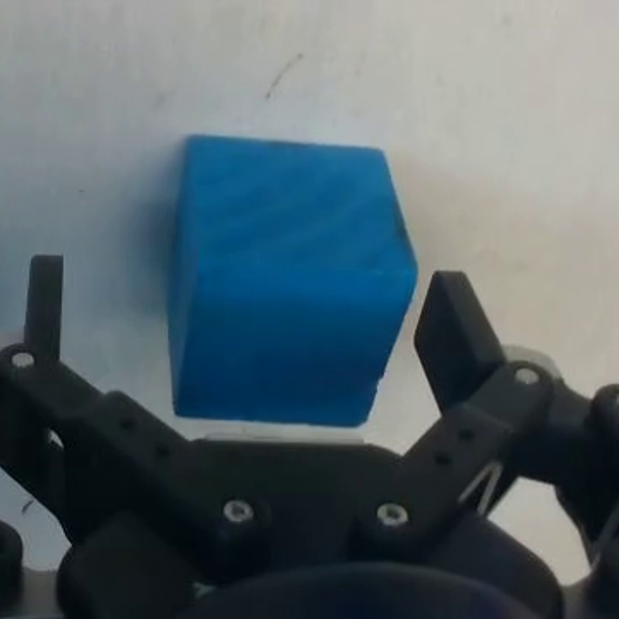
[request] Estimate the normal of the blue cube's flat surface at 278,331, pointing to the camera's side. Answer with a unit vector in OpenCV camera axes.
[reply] (0.10, 0.64, -0.77)
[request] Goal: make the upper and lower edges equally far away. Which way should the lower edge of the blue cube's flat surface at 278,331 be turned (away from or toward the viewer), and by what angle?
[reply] turn it toward the viewer by 41 degrees
